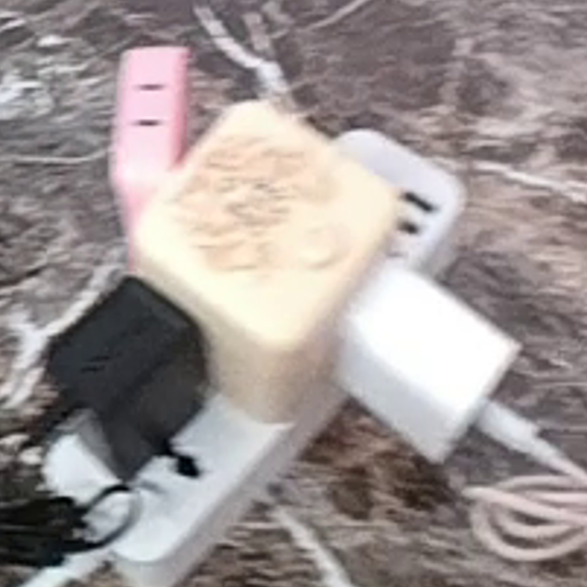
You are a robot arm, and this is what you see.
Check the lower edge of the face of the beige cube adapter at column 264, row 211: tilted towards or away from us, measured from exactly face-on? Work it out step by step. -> Normal (right, down, forward): (0.03, -0.44, -0.90)
Result: Towards.
